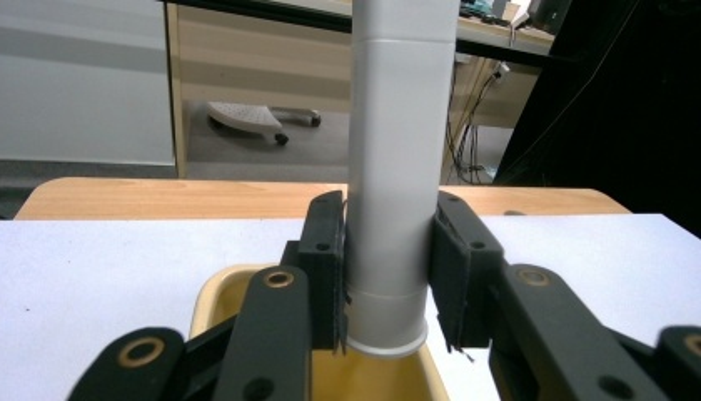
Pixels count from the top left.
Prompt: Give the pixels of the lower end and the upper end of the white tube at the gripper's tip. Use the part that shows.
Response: 382,356 and 402,0

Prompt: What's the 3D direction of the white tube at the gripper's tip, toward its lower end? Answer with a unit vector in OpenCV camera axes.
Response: [-0.02, 0.96, 0.26]

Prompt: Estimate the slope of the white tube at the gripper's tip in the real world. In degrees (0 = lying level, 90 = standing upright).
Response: 69°

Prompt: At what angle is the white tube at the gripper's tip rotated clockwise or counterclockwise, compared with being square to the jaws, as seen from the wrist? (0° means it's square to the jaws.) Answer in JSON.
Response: {"direction": "CW", "degrees": 1}

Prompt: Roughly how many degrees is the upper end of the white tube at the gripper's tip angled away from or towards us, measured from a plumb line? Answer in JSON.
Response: {"direction": "away", "degrees": 15}

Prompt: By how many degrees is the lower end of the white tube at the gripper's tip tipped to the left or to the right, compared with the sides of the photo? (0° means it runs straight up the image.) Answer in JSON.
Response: {"direction": "left", "degrees": 3}

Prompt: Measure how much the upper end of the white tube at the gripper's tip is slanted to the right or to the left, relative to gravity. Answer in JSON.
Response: {"direction": "left", "degrees": 15}

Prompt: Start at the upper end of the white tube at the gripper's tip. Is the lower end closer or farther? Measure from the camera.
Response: farther

